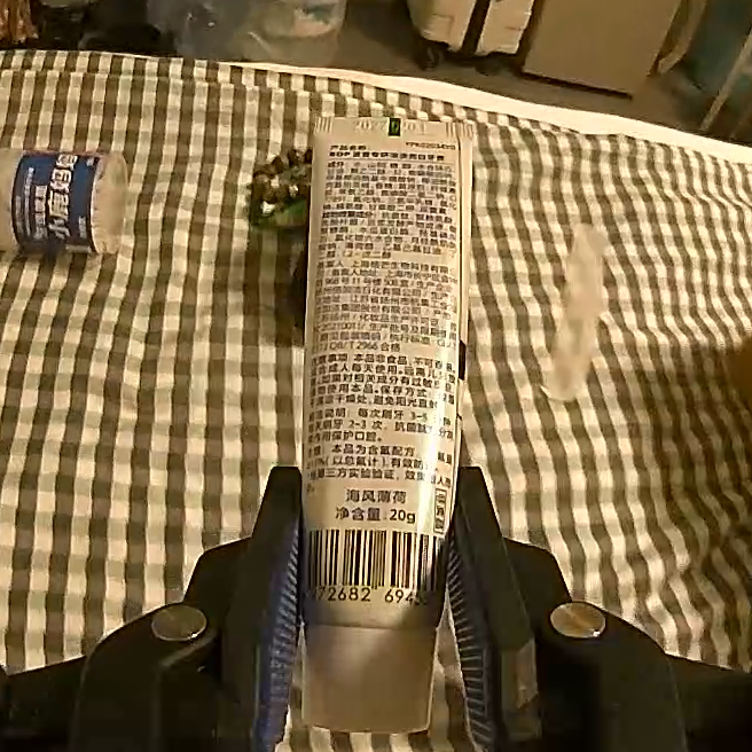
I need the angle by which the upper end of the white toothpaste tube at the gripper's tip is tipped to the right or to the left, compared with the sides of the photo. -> 4 degrees right
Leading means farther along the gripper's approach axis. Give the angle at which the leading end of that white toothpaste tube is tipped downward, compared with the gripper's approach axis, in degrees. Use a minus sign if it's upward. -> -58
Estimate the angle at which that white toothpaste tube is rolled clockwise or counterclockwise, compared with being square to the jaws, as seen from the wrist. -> 4 degrees CW
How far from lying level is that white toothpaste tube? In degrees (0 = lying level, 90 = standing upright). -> 22 degrees
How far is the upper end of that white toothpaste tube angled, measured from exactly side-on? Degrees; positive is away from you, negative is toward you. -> 9
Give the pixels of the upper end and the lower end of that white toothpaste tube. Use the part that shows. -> (402, 118) and (361, 731)
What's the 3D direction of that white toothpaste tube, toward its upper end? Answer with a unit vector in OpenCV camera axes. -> (0.07, -0.98, 0.20)
